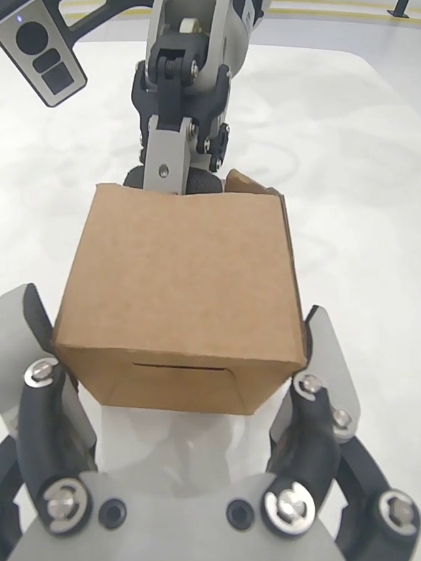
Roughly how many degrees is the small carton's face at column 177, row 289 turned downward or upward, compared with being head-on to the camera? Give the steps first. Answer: Normal (right, down, forward): [0.09, -0.61, -0.79]
Result: 36 degrees up
